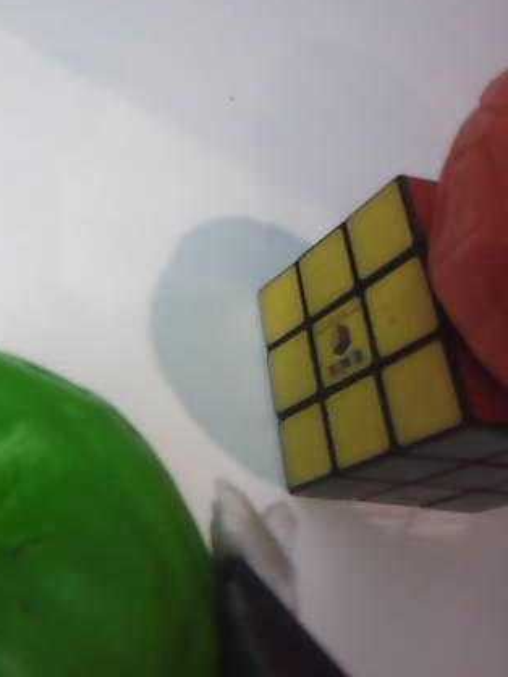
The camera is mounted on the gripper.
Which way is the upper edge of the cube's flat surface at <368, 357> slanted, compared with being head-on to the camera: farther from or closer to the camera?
Farther
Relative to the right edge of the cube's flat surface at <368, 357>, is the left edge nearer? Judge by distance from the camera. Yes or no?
No
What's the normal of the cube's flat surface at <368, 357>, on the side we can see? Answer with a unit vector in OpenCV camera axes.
[-0.83, -0.12, -0.54]
